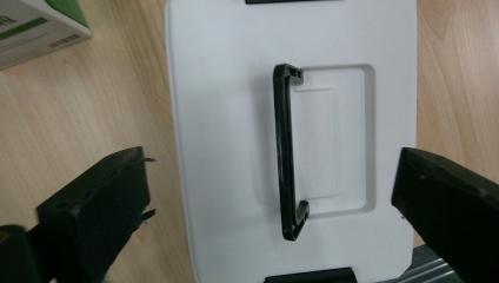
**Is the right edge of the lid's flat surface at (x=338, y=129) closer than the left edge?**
nope

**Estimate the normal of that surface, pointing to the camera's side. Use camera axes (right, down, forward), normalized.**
(0.08, 0.13, -0.99)

